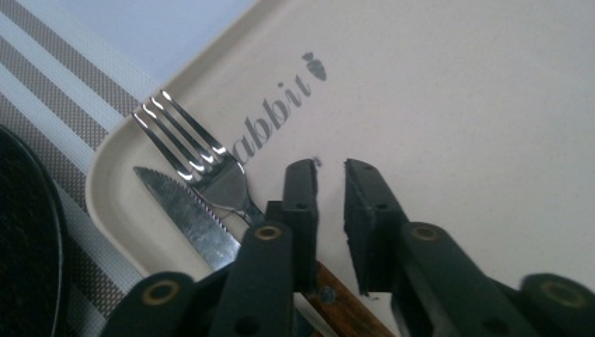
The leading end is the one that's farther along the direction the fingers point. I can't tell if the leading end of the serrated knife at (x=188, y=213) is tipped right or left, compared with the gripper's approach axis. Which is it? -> Left
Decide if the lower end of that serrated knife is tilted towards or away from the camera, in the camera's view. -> Towards
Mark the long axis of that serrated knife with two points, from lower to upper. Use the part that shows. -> (x=232, y=261) and (x=142, y=161)
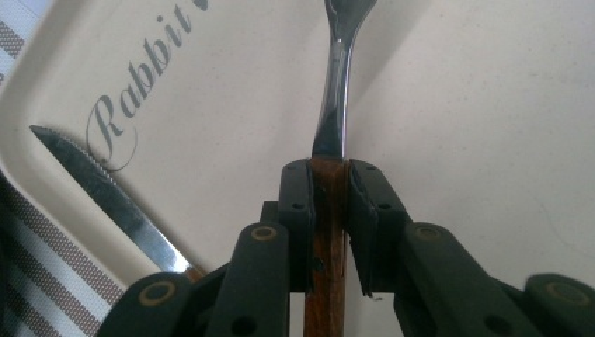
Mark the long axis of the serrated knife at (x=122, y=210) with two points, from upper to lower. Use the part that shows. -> (x=38, y=122) and (x=193, y=285)
